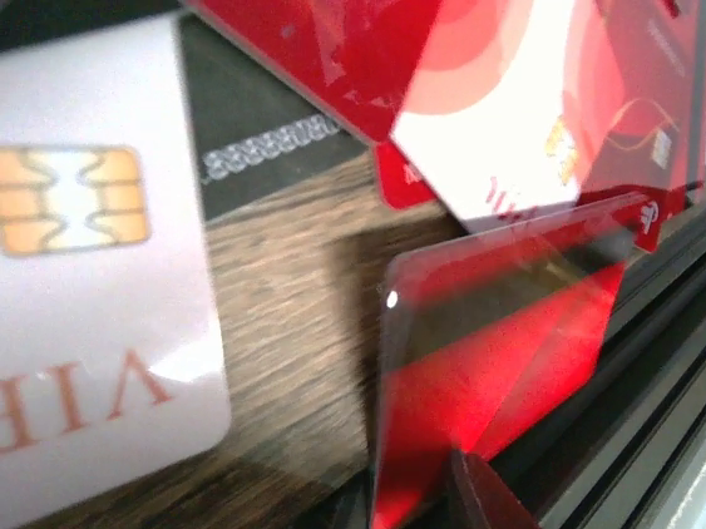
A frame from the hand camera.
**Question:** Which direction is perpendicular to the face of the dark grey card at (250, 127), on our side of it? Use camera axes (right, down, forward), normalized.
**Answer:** (0.64, 0.13, -0.75)

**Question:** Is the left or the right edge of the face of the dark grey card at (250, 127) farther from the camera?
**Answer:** right

